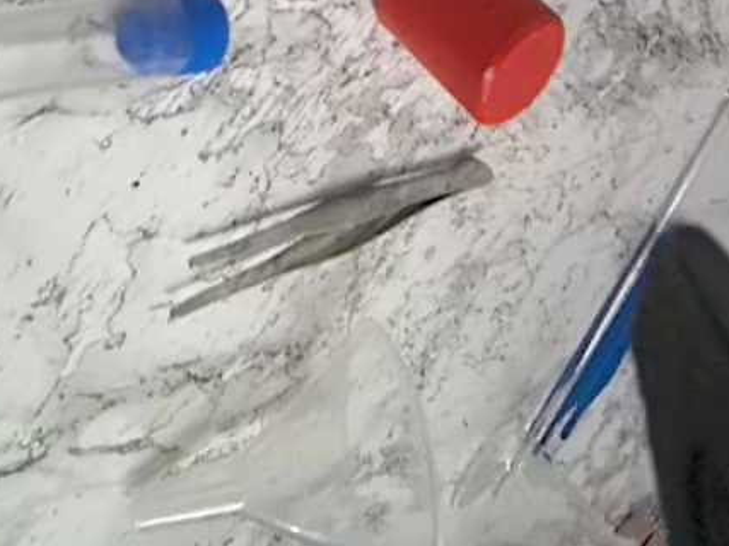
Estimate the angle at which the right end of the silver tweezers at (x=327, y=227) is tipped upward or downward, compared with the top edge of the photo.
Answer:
22 degrees upward.
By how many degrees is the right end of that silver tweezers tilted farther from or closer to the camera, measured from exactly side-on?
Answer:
41 degrees farther from the camera.
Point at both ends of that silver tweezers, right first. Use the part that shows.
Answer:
(x=486, y=163) and (x=165, y=292)
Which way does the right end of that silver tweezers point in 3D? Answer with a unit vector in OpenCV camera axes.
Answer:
x=0.70, y=-0.28, z=0.66
